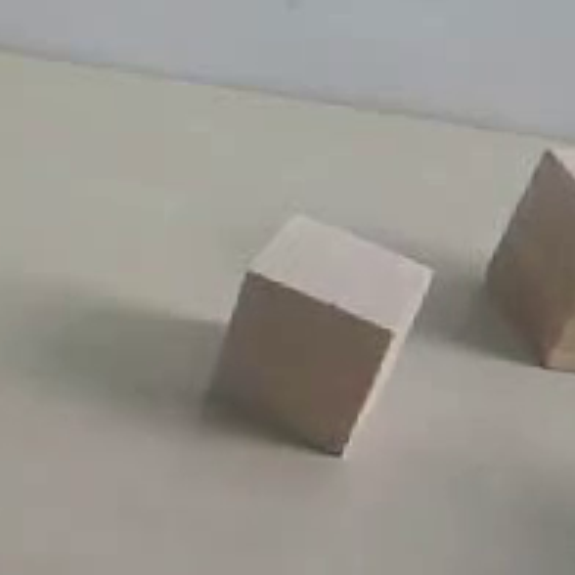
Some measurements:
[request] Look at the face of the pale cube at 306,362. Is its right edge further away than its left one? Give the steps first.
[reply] Normal (right, down, forward): [-0.34, 0.39, -0.86]
Result: no
